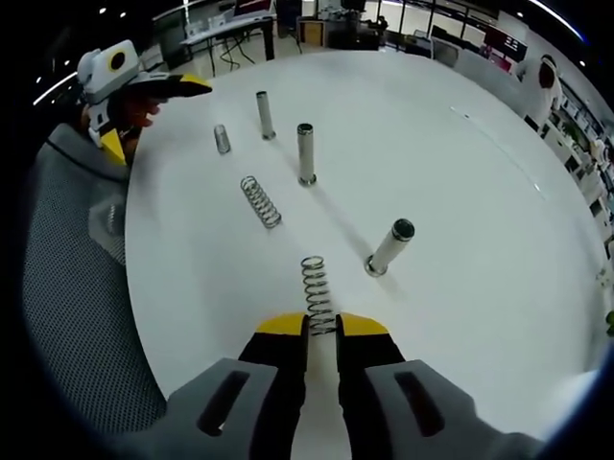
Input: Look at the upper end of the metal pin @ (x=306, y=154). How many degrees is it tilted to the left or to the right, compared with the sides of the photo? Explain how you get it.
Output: Ends: upper (x=304, y=123); lower (x=307, y=185)
Result: To the left by 3 degrees.
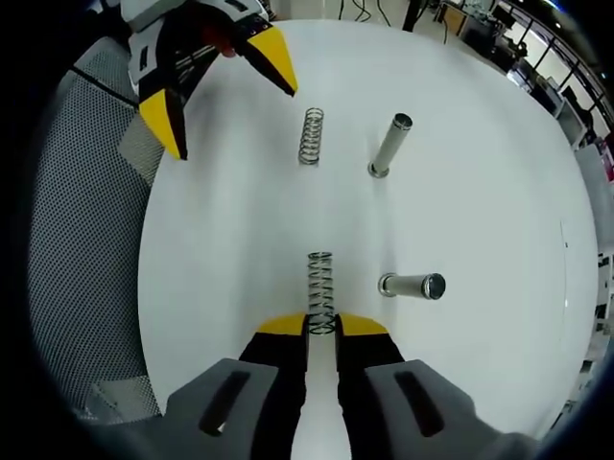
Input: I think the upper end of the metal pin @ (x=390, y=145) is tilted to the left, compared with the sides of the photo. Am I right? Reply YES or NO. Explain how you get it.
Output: Ends: upper (x=405, y=114); lower (x=374, y=177)
Result: NO
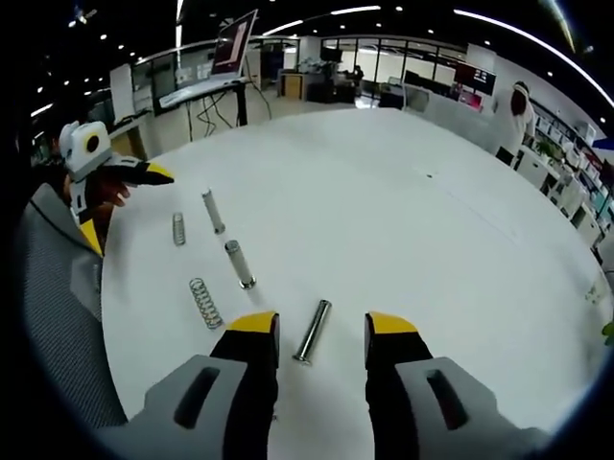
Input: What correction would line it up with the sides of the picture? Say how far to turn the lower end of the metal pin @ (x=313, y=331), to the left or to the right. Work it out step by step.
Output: Ends: lower (x=299, y=362); upper (x=326, y=300)
Result: Turn it to the right by 23 degrees.
